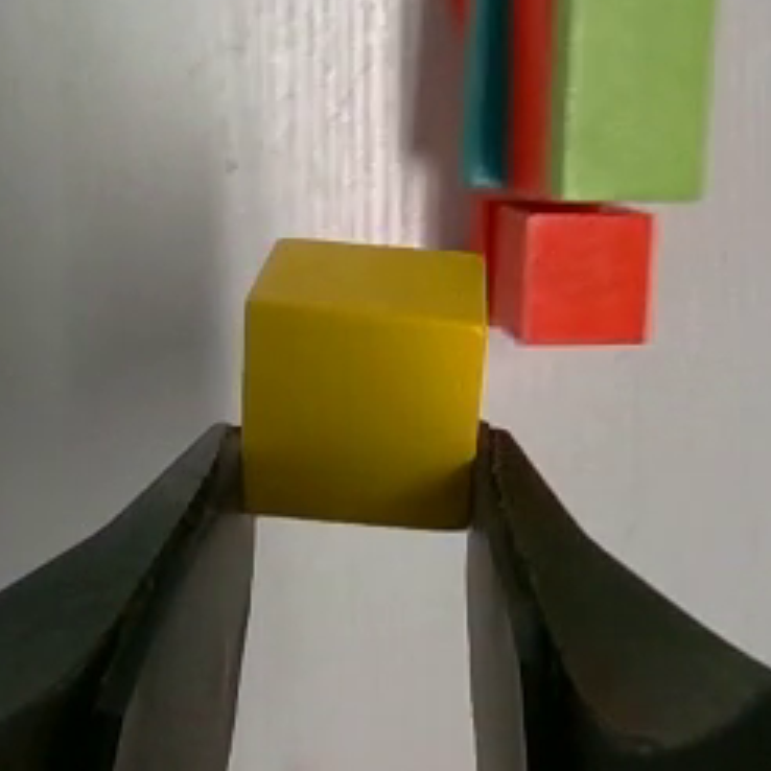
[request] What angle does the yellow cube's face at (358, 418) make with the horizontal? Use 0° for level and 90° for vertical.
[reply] 18°
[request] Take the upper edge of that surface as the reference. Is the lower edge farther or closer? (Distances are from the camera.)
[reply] Farther
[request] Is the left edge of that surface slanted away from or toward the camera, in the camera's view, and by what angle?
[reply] 7° away
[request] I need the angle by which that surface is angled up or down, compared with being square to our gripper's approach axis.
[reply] 31° up
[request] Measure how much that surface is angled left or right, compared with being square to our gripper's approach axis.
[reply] 4° left
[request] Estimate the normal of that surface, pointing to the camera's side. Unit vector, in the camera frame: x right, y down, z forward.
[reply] [-0.09, 0.39, -0.92]
